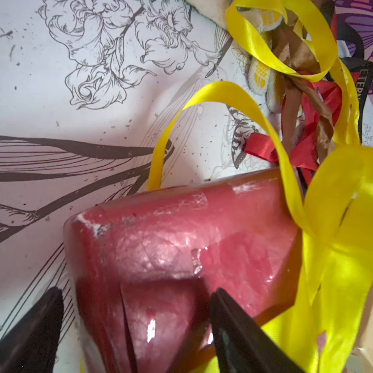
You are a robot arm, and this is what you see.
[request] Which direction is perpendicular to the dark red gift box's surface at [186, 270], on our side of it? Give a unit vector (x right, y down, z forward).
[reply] (0.60, -0.12, -0.79)
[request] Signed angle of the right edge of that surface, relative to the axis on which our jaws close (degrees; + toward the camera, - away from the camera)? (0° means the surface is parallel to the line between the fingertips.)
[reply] -24
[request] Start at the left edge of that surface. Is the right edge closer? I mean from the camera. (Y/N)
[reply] N
